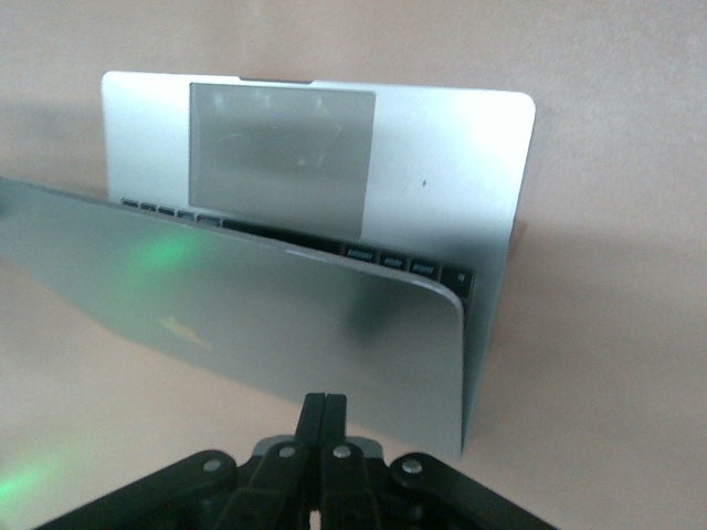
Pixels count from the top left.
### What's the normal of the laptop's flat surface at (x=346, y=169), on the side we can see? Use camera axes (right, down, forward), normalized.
[-0.41, 0.19, -0.89]

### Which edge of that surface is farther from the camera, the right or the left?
Left.

